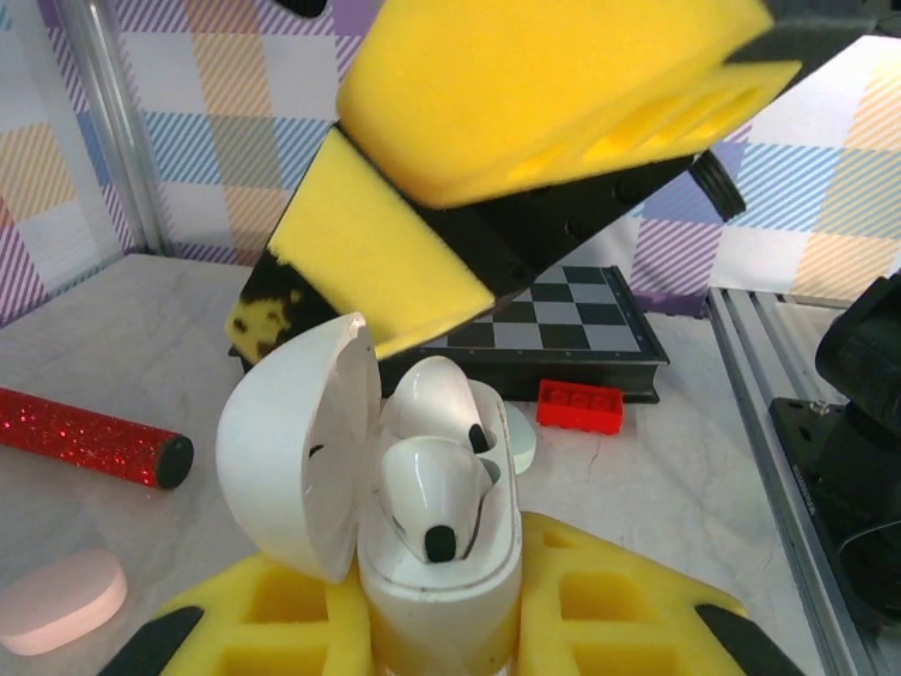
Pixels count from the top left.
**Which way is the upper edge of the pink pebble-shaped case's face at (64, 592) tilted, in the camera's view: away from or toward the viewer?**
away

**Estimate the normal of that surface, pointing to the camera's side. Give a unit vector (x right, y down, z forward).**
[0.02, -0.84, -0.55]

